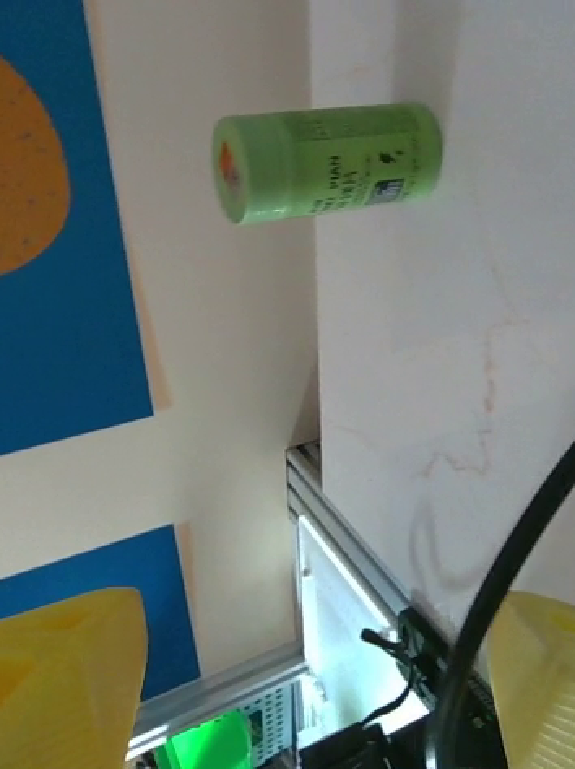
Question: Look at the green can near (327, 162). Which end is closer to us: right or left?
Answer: the left end

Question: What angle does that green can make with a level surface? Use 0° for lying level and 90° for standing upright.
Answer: 88 degrees

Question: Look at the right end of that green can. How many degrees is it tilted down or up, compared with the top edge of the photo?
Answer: up by 5 degrees

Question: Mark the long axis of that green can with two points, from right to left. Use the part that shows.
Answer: (441, 152) and (214, 173)

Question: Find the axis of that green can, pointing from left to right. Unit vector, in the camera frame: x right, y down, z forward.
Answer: [0.92, -0.21, 0.33]

